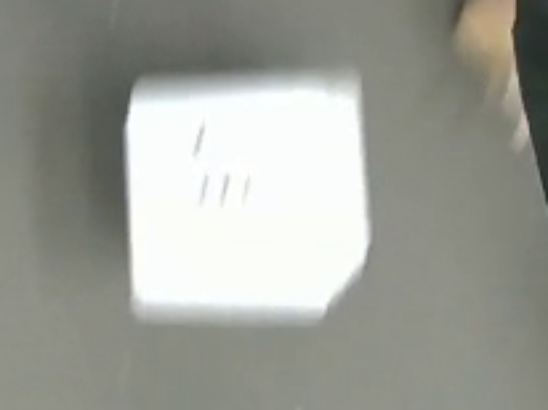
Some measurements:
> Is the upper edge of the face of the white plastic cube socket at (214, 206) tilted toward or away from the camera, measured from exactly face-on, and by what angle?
Toward by 6 deg.
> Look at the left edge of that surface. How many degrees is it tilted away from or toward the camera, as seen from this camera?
Away by 11 deg.
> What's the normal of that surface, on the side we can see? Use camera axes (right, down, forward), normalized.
[-0.14, 0.10, -0.99]
